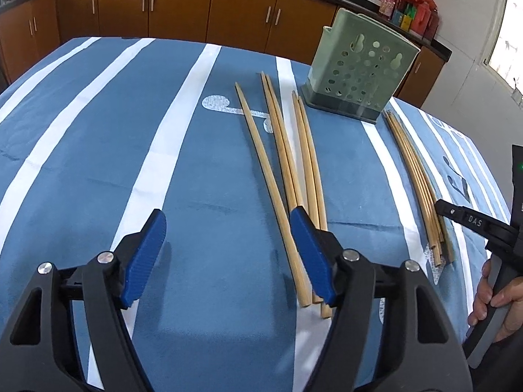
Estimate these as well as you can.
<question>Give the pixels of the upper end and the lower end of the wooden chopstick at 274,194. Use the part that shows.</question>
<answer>236,82 and 306,306</answer>
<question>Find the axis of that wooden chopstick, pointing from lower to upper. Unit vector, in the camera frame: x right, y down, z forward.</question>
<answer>[-0.24, -0.85, 0.47]</answer>
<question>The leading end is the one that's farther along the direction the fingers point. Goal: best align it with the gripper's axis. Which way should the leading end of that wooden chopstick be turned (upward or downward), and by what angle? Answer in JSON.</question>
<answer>{"turn": "down", "degrees": 33}</answer>
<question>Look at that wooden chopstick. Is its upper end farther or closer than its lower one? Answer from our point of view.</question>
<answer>Farther</answer>
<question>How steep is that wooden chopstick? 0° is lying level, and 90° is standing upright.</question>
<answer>0 degrees</answer>
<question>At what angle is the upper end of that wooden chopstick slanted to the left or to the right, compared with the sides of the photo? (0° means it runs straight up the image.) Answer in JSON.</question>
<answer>{"direction": "left", "degrees": 18}</answer>
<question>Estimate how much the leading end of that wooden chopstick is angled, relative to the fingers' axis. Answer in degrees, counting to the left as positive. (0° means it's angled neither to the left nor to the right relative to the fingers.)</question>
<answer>11</answer>
